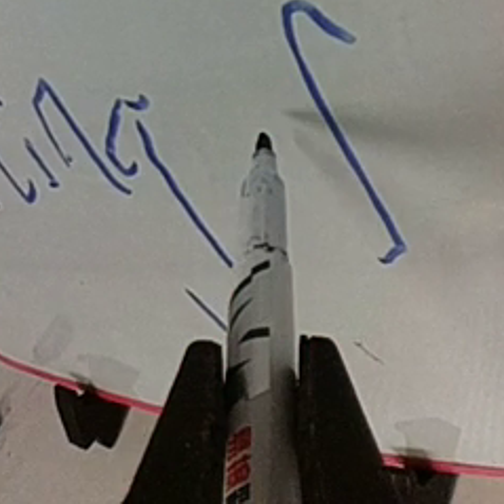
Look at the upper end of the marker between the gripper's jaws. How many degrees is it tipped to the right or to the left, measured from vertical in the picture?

1° to the right

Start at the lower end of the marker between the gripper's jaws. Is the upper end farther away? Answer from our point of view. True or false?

True

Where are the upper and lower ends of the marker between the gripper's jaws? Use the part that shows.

(267, 133) and (257, 503)

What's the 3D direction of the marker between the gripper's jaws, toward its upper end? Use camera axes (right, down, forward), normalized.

x=0.03, y=-0.60, z=0.80

